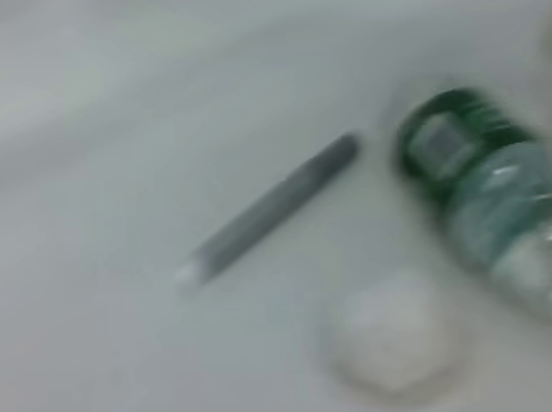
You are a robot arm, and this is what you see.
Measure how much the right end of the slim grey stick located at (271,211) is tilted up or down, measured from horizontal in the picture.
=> up by 39°
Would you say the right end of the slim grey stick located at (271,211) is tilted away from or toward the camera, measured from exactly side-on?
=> away from the camera
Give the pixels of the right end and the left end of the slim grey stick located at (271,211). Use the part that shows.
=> (359,140) and (182,284)
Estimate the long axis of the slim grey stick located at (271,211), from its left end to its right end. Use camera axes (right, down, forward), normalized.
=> (0.71, -0.58, 0.40)
